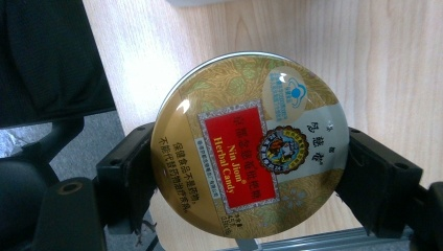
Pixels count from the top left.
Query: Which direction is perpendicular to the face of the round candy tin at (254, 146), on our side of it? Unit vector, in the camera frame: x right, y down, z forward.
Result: (0.03, 0.29, -0.96)
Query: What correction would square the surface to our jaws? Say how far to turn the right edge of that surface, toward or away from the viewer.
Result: Turn it 1 degree toward the viewer.
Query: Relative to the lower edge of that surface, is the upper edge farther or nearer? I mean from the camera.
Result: Nearer.
